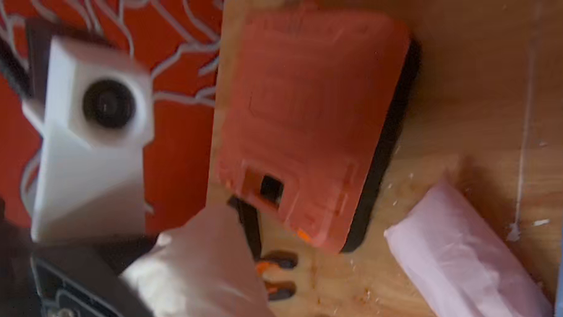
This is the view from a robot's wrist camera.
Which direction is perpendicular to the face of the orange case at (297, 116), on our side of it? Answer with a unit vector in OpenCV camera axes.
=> x=-0.81, y=-0.24, z=-0.54
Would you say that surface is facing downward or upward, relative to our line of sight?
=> upward
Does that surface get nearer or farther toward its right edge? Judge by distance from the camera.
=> nearer
